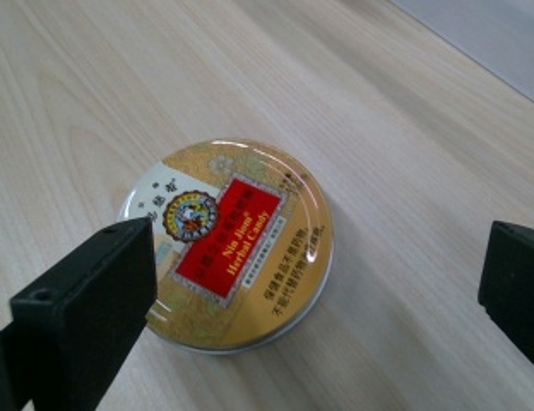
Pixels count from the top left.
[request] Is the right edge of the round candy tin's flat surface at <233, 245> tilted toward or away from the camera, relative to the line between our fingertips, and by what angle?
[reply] 3 degrees toward
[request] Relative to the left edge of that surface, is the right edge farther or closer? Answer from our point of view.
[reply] closer
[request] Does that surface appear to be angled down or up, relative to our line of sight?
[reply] up
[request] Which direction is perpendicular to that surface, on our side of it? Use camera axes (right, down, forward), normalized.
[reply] [-0.08, -0.43, -0.90]
